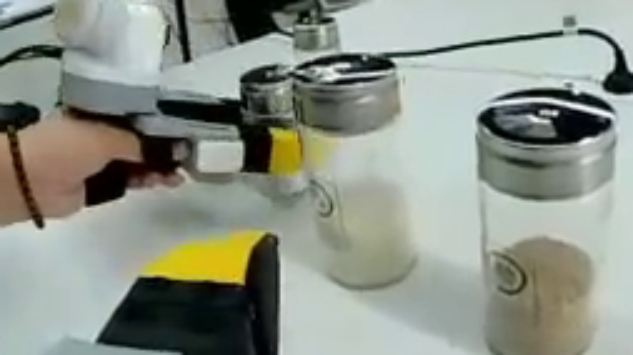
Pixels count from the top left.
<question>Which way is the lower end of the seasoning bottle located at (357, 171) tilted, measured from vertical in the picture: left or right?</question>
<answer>right</answer>
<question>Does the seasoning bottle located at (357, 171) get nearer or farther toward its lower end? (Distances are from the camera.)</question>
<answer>farther</answer>
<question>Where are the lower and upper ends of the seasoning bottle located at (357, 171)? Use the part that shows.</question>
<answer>(377, 287) and (342, 54)</answer>
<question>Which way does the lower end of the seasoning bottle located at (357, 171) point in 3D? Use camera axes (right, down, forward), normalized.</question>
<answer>x=0.14, y=0.87, z=0.47</answer>
